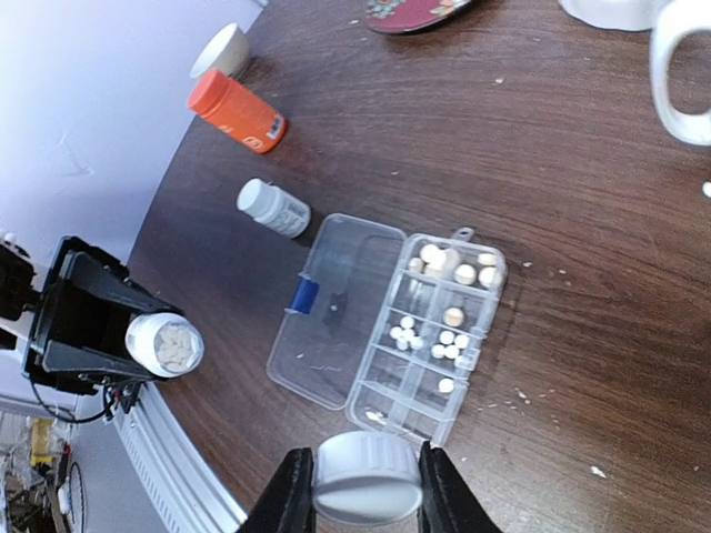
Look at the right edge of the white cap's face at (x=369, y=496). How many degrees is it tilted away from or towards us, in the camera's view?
away from us by 5 degrees
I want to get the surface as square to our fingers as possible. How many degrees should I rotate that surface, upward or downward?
turn it downward by 4 degrees
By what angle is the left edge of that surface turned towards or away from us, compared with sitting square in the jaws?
towards us by 2 degrees
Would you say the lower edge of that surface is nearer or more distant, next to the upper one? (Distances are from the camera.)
more distant
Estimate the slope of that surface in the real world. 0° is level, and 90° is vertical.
54 degrees
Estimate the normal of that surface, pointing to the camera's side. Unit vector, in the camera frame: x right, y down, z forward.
(0.02, 0.35, -0.94)
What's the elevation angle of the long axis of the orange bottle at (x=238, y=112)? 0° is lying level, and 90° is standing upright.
89 degrees
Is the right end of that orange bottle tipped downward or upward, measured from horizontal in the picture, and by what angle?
downward by 34 degrees
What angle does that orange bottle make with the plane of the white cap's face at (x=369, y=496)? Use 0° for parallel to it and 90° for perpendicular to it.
35 degrees
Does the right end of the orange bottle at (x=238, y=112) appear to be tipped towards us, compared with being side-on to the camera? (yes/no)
no
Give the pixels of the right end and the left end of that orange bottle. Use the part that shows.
(x=279, y=140) and (x=197, y=84)
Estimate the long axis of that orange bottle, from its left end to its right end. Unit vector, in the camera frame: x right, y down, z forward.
(0.59, 0.31, 0.74)
